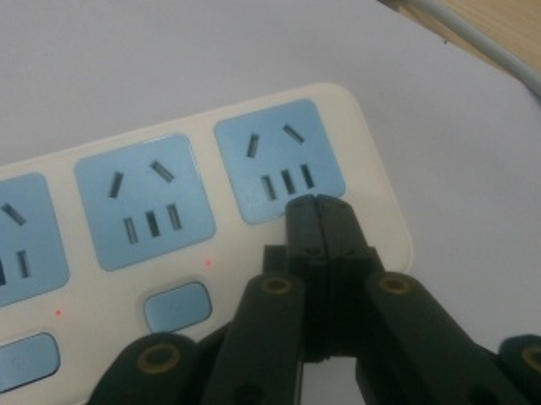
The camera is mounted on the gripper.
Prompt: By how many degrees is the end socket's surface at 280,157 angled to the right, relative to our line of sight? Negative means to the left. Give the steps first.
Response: Normal (right, down, forward): (0.10, -0.19, -0.98)
Result: 8

